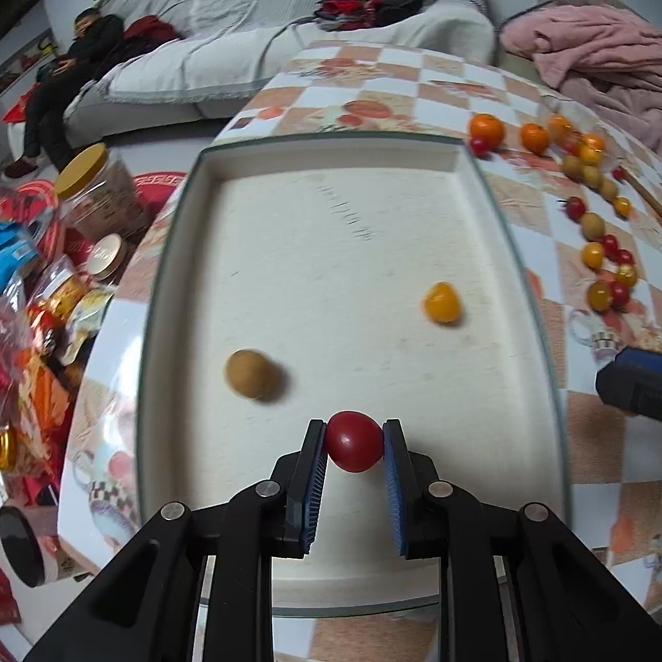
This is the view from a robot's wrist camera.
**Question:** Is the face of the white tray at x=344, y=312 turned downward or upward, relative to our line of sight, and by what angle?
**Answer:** 26 degrees up

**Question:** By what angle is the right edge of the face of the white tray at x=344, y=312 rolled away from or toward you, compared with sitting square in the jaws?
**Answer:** 1 degree away

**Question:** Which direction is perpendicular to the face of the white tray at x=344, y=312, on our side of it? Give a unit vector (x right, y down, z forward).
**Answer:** x=-0.03, y=-0.38, z=-0.92

